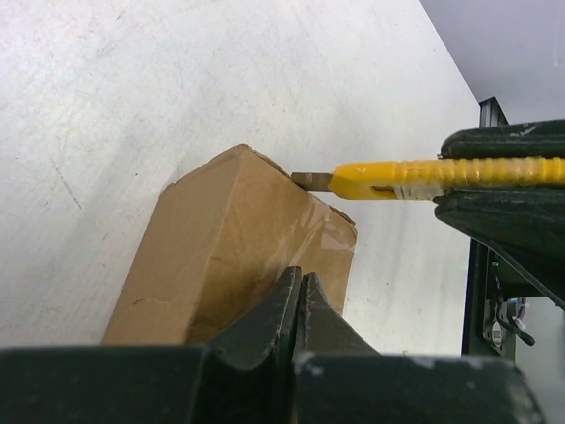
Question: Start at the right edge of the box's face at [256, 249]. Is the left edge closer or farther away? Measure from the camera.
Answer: closer

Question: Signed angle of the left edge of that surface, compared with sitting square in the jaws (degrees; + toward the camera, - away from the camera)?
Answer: 46

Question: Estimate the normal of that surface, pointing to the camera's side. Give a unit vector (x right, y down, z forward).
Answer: x=0.66, y=-0.14, z=-0.74

